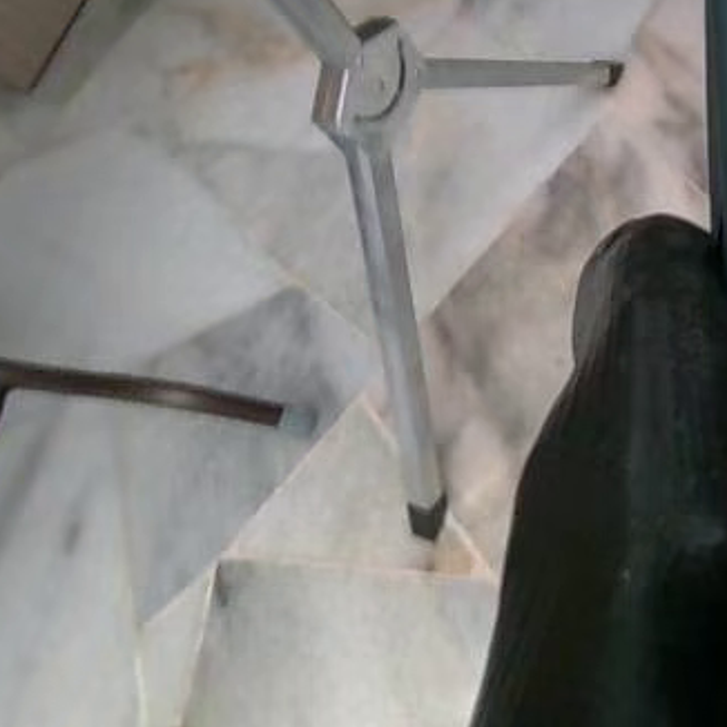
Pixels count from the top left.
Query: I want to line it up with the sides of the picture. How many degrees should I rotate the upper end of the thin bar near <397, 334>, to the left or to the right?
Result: Turn it 10° right
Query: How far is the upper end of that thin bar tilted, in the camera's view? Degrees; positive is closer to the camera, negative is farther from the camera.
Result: 43
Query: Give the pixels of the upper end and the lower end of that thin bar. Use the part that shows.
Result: <364, 138> and <433, 538>
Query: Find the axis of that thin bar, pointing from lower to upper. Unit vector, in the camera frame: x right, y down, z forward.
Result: (-0.16, -0.72, -0.67)
